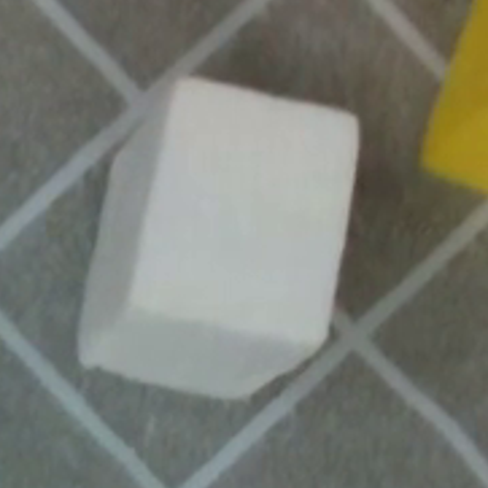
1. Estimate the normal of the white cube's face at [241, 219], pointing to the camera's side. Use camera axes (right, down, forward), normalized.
[0.27, -0.33, -0.91]
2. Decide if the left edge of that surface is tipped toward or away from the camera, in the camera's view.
Toward.
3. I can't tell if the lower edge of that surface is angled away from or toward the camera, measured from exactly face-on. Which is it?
Toward.
